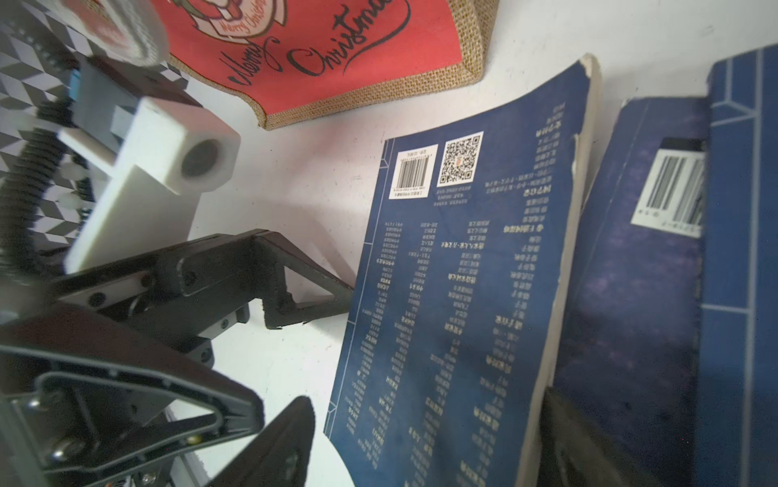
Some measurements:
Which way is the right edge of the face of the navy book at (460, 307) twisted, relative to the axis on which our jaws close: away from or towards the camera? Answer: towards the camera
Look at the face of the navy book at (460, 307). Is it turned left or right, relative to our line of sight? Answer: left
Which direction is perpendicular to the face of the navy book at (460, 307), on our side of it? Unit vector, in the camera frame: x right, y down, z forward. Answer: x=-0.76, y=-0.24, z=-0.61
